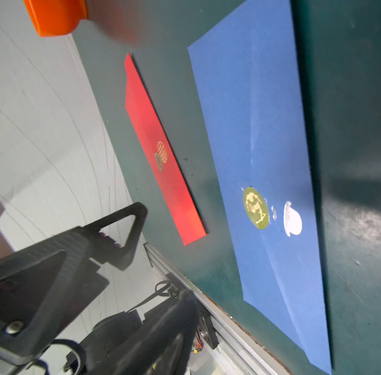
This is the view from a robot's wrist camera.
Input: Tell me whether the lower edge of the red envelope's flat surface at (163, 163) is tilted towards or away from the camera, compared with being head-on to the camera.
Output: away from the camera
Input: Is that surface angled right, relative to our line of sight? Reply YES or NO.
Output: NO
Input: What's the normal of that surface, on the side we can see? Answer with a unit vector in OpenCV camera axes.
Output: (-0.90, 0.29, -0.33)
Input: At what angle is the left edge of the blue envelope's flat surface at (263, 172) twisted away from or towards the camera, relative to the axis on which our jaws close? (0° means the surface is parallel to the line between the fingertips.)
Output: 41° away from the camera
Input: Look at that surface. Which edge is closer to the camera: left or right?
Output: the right edge
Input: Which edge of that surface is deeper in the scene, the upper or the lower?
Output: the lower edge
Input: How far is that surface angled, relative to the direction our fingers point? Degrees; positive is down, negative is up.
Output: -4
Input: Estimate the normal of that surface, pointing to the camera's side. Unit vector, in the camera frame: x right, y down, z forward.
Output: (-0.90, 0.29, -0.32)
